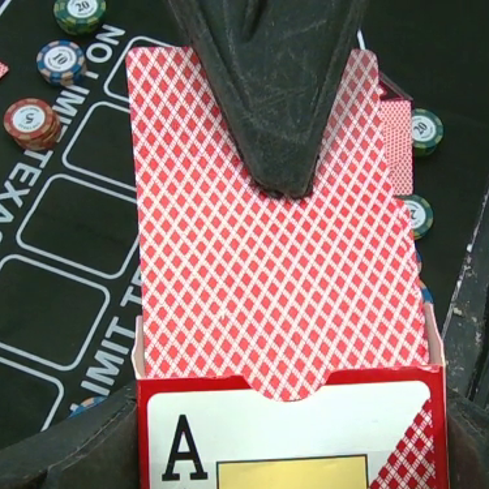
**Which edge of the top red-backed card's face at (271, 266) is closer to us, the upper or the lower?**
lower

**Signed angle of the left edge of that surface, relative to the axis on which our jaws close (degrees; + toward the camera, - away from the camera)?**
1

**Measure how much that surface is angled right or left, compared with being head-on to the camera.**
2 degrees left

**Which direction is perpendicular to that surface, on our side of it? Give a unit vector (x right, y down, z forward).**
x=-0.08, y=-0.39, z=-0.92

